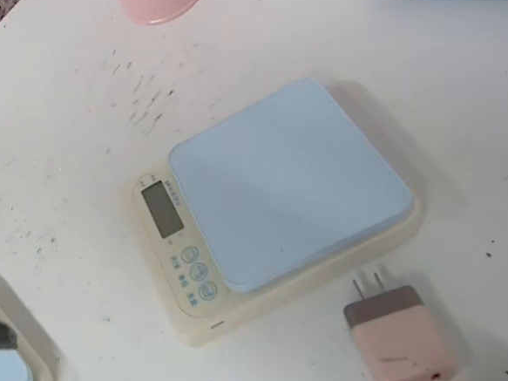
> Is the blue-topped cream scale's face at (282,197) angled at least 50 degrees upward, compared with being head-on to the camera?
No.
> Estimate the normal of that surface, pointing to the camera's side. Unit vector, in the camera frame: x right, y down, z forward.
[-0.19, -0.51, -0.84]
